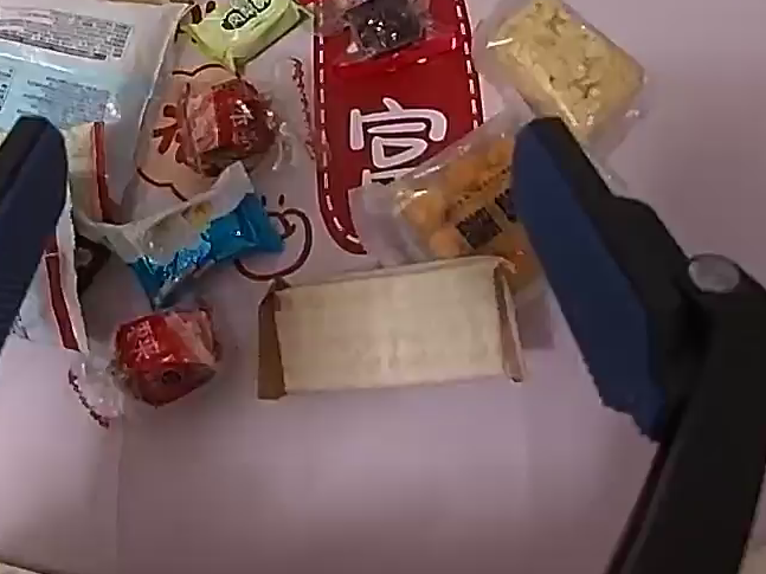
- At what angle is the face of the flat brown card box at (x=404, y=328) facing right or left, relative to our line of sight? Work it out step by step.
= Normal (right, down, forward): [-0.37, 0.00, -0.93]
Result: 20 deg left
